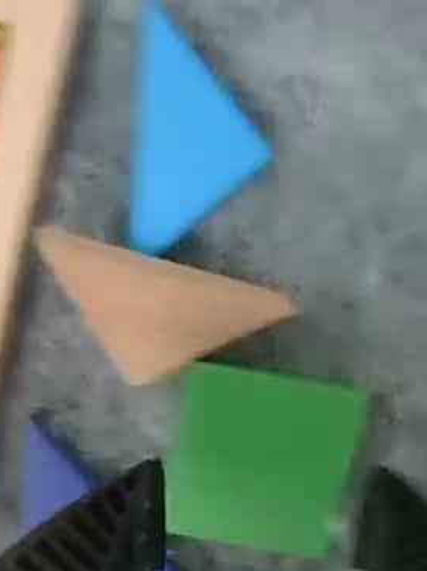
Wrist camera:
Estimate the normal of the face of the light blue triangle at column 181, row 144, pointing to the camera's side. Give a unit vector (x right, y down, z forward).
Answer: [0.00, 0.10, -1.00]
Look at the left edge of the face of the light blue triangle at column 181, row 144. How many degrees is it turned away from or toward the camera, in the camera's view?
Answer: 3 degrees away
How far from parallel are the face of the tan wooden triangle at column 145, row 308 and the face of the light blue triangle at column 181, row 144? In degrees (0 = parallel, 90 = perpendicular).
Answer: 19 degrees
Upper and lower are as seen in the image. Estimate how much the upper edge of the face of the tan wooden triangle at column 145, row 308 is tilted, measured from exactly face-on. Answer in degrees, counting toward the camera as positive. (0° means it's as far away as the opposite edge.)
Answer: 26
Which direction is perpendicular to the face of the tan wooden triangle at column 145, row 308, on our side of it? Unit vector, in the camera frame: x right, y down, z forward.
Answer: [0.08, 0.41, -0.91]
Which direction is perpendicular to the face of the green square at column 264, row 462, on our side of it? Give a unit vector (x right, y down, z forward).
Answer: [0.05, 0.06, -1.00]
